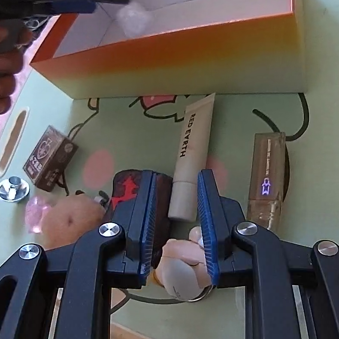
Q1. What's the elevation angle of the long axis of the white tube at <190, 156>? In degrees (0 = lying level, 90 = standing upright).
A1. 5 degrees

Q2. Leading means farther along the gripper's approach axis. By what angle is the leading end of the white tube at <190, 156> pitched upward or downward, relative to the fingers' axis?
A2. 43 degrees up

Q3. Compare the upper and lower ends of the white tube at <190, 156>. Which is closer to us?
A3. lower

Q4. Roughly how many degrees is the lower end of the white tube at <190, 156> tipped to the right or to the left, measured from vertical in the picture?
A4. 11 degrees left

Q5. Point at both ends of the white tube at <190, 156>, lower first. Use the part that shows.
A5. <177, 220> and <203, 91>

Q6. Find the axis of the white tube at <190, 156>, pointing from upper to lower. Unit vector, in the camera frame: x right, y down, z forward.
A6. [-0.22, 0.92, -0.33]

